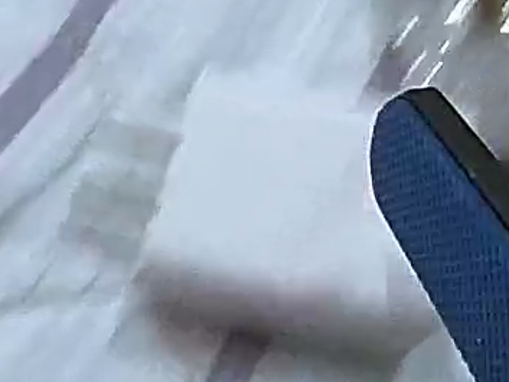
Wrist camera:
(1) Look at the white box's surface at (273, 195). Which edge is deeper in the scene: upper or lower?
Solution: upper
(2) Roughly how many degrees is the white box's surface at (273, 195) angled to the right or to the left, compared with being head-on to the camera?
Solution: right by 8°
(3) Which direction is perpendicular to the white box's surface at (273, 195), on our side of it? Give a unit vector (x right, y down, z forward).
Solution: (0.11, -0.39, -0.91)
